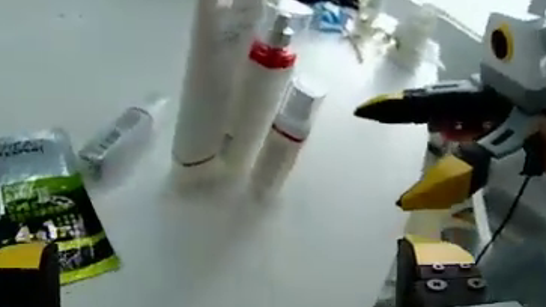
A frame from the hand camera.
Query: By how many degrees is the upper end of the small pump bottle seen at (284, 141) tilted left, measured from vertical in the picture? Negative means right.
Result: -25
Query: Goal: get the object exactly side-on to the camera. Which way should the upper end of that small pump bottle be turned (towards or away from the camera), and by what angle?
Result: turn it 36° away from the camera
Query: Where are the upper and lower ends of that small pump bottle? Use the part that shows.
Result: (309, 84) and (256, 197)
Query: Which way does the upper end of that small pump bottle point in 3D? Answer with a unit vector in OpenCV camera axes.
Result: x=0.33, y=-0.73, z=-0.60
